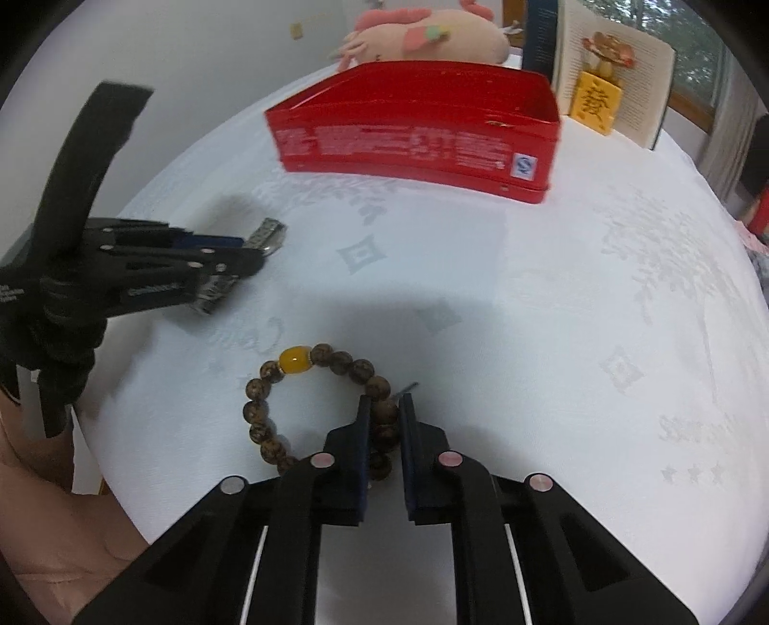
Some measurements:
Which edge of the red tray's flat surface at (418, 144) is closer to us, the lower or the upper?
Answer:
Upper
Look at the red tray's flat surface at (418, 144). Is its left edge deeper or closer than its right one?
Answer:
Deeper
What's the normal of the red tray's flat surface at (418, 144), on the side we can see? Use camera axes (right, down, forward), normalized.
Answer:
(-0.38, 0.79, -0.47)
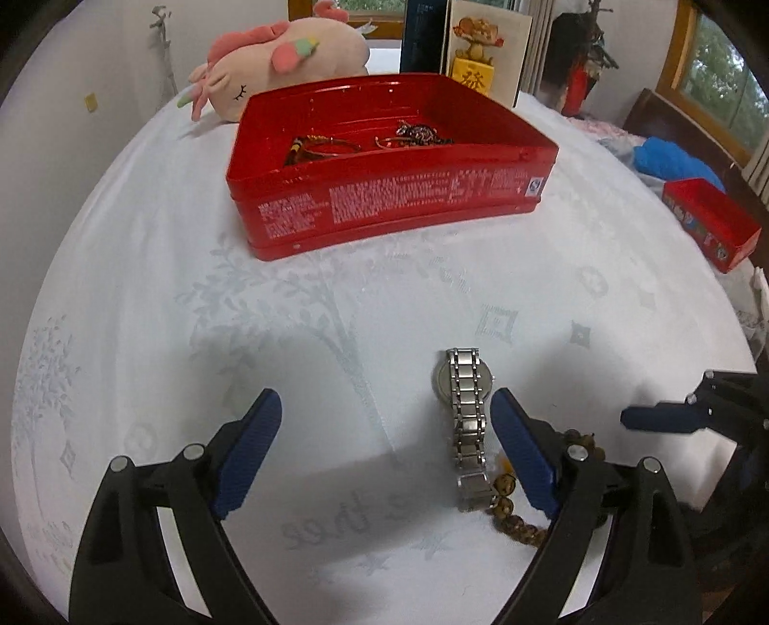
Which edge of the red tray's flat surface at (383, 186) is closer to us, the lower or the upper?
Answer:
Upper
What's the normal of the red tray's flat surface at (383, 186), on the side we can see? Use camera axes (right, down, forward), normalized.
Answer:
(0.30, 0.80, -0.51)
